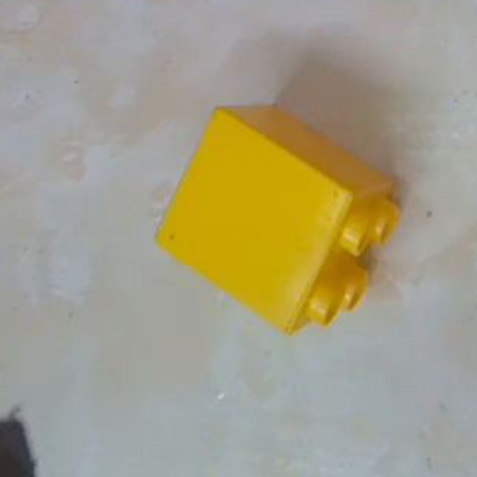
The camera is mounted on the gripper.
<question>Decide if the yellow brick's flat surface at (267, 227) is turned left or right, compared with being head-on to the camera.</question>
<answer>left</answer>
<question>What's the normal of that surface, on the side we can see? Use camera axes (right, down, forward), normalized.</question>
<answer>[-0.44, 0.10, -0.89]</answer>
